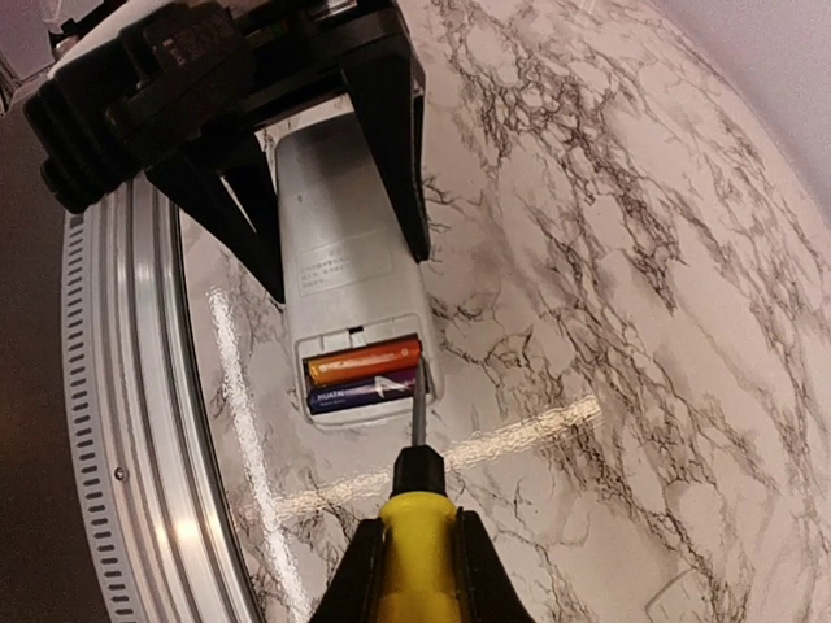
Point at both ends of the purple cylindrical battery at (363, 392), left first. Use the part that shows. (308, 404) and (418, 380)
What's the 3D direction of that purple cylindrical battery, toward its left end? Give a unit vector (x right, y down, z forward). (-0.97, 0.24, 0.09)
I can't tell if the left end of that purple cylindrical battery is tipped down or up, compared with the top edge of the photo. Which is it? Down
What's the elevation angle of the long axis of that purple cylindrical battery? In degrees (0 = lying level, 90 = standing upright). 11 degrees
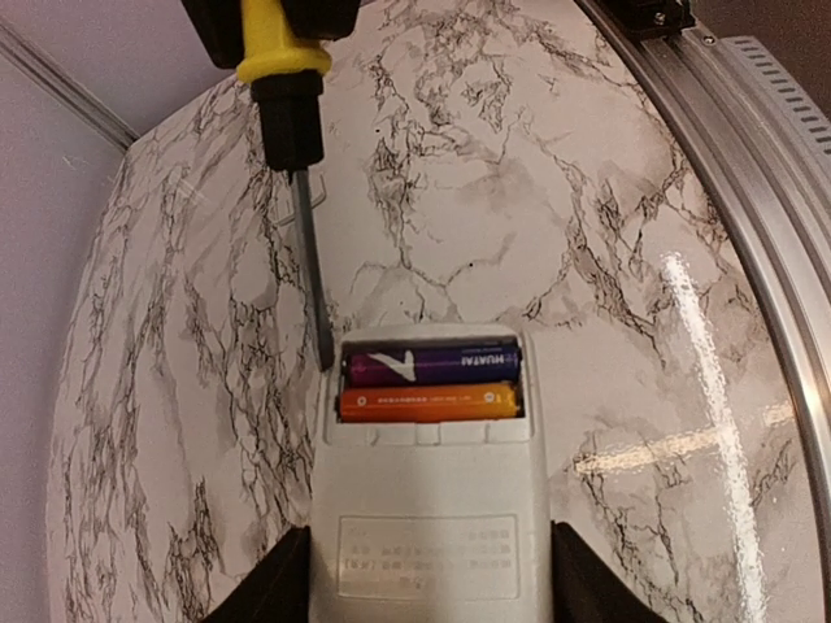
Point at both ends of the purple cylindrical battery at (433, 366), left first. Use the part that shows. (347, 370) and (520, 362)
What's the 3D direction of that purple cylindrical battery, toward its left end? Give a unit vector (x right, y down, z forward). (-0.99, 0.06, 0.09)
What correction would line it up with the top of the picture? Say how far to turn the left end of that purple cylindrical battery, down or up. Turn it 3 degrees up
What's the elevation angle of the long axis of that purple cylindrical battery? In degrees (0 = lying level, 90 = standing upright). 16 degrees
